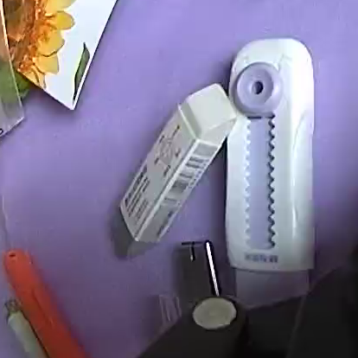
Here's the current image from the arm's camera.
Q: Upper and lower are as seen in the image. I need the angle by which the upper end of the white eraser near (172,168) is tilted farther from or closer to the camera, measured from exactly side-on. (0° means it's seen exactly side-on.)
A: Closer by 30 degrees.
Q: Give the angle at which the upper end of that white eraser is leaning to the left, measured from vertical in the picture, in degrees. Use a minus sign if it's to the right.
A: -32
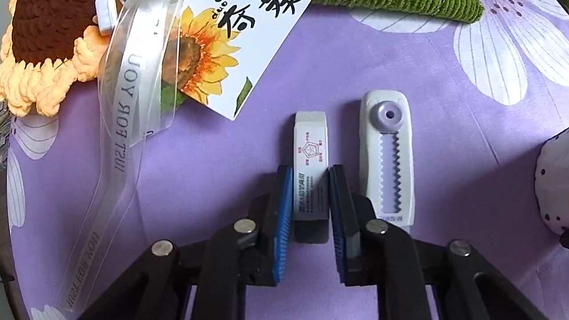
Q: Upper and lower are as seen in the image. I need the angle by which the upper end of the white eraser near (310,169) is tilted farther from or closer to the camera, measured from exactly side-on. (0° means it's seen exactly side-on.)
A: Farther by 12 degrees.
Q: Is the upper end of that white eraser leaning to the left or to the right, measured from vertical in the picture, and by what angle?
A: Left by 1 degree.
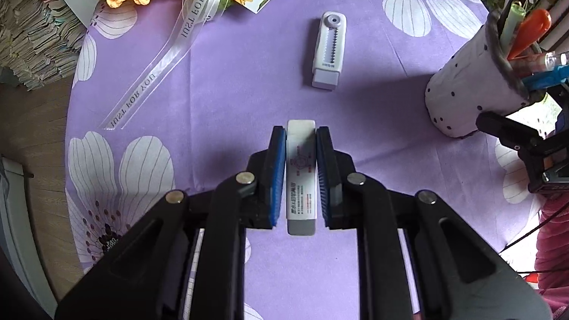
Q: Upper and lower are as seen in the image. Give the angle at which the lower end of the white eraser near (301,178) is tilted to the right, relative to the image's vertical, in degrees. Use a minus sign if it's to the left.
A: -1
